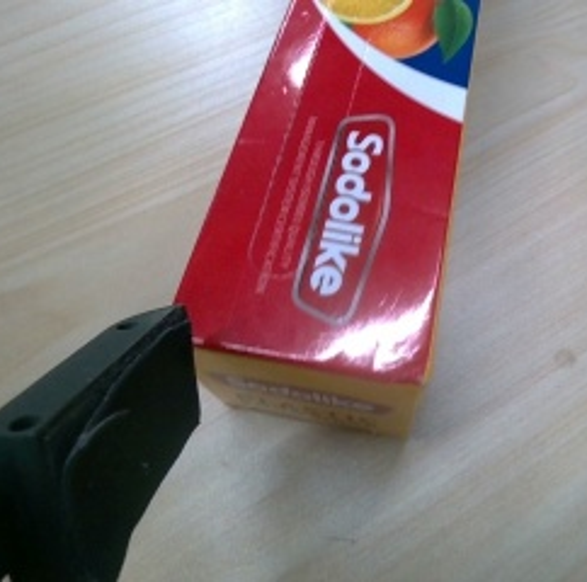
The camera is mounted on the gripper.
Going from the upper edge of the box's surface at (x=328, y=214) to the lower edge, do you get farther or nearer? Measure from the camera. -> nearer
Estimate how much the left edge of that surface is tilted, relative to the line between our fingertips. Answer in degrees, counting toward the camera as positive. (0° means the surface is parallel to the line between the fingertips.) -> 0
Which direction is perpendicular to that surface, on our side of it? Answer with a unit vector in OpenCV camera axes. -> x=-0.16, y=-0.40, z=-0.90
